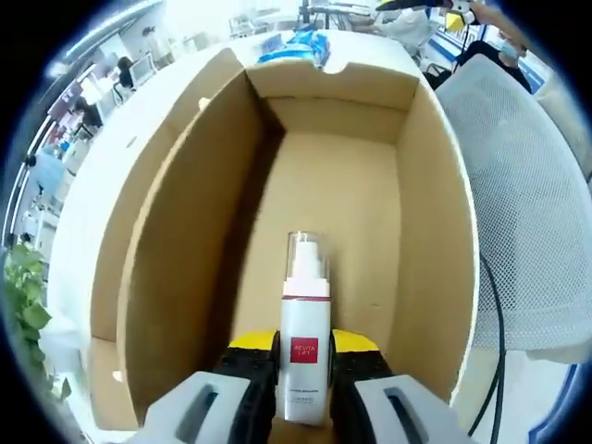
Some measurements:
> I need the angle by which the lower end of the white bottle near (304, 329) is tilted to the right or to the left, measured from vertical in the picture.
Left by 1°.
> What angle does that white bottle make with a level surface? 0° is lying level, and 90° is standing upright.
9°.
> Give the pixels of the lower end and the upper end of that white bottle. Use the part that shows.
(303, 425) and (305, 231)
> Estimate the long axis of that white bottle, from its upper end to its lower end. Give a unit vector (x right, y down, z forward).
(-0.03, 0.86, -0.51)
